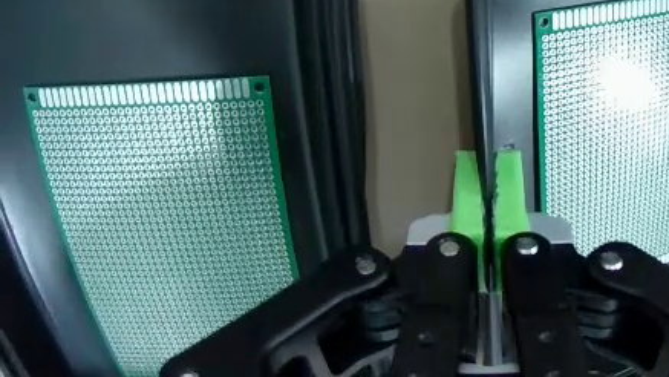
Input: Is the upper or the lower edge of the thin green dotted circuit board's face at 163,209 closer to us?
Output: Upper
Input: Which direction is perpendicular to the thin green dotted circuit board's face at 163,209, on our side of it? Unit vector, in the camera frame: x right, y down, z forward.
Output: x=0.09, y=0.45, z=-0.89
